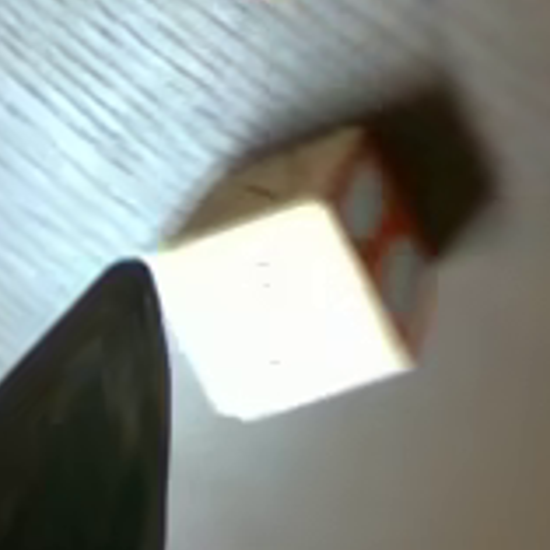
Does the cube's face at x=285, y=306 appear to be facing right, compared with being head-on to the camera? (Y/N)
N

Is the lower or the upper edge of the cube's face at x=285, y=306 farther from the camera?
Lower.

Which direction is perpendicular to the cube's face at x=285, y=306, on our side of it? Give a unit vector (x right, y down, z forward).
[-0.22, 0.46, -0.86]

